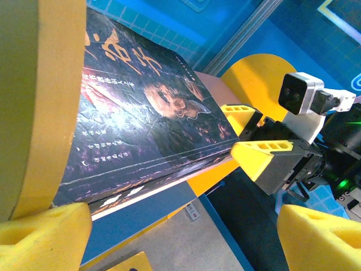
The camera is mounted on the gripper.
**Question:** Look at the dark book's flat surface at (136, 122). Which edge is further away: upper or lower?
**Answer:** the upper edge

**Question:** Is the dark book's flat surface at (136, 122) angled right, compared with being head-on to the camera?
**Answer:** yes

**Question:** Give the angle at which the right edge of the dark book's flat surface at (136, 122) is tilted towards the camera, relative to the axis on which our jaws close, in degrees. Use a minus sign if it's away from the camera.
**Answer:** -42

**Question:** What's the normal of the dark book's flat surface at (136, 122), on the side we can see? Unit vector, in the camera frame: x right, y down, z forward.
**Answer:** x=0.66, y=-0.54, z=-0.52

